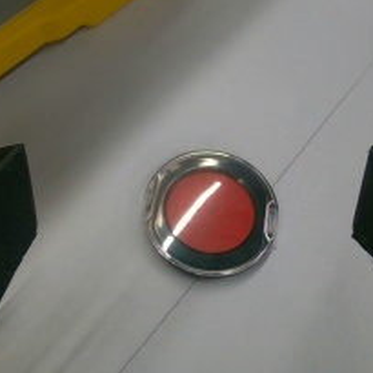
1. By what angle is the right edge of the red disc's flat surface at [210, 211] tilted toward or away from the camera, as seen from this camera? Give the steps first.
Normal (right, down, forward): (0.09, -0.45, -0.89)
Result: away from the camera by 9 degrees
